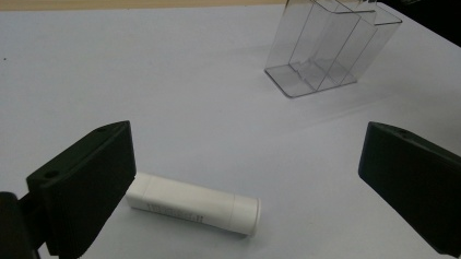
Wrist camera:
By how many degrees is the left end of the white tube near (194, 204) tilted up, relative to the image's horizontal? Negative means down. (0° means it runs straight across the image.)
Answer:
14
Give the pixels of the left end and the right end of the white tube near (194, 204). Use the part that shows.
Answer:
(128, 187) and (259, 220)
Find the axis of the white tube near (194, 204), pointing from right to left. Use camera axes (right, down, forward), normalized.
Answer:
[-0.97, -0.23, 0.05]
